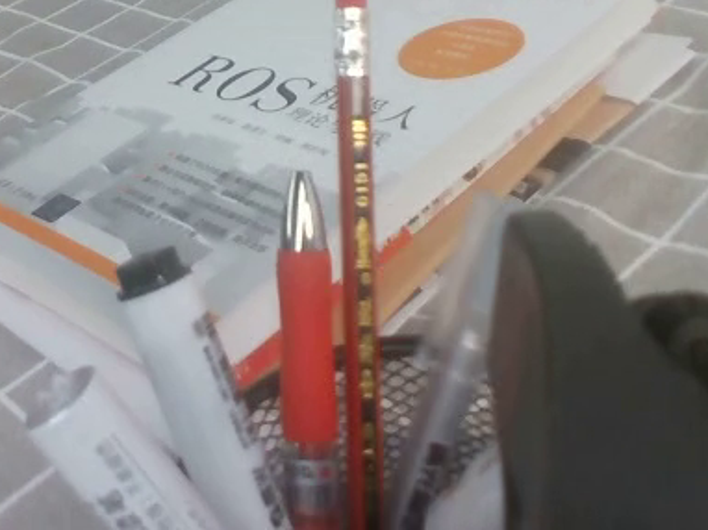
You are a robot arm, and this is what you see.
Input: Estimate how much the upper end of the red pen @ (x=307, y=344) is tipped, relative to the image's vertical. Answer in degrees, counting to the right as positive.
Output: -3
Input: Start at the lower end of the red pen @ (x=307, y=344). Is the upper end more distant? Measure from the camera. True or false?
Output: false
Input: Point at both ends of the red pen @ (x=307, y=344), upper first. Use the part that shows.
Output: (x=299, y=173) and (x=316, y=529)
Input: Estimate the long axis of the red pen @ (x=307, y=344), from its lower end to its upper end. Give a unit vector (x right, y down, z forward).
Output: (-0.04, -1.00, -0.08)
